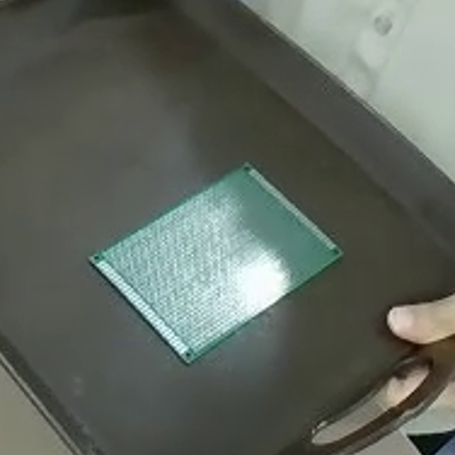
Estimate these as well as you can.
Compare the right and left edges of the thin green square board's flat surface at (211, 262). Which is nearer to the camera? Left
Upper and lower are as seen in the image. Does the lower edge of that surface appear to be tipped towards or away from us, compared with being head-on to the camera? Towards
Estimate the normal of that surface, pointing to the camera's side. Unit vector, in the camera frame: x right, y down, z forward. (0.18, -0.62, -0.77)
